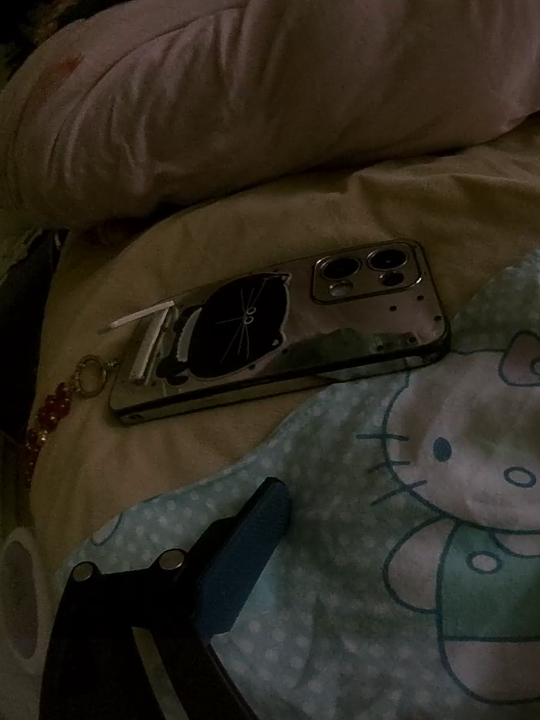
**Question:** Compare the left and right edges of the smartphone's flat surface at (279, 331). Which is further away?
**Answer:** left

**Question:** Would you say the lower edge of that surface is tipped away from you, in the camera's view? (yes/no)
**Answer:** no

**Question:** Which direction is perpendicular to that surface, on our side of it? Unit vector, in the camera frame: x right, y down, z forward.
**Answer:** [-0.39, -0.57, -0.73]

